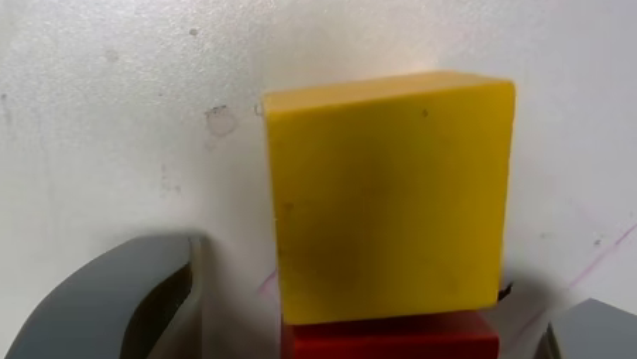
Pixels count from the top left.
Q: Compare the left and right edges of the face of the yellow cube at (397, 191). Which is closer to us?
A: The left edge
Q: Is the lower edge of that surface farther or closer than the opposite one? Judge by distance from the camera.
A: Farther
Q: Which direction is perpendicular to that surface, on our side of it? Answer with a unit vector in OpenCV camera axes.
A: [0.10, 0.17, -0.98]
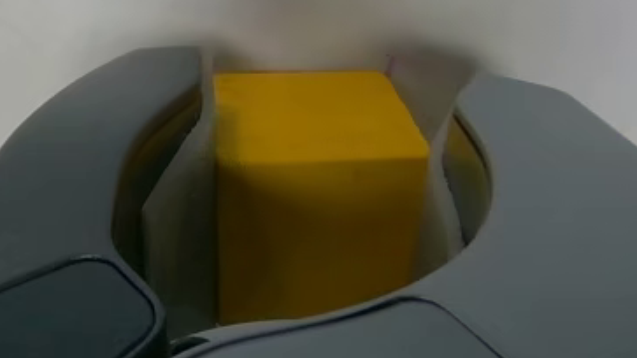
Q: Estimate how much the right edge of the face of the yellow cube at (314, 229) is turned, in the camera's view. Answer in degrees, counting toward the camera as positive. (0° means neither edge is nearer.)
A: -9
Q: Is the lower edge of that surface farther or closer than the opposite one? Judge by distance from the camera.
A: Farther
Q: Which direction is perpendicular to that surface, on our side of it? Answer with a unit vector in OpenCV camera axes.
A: [0.15, 0.42, -0.90]
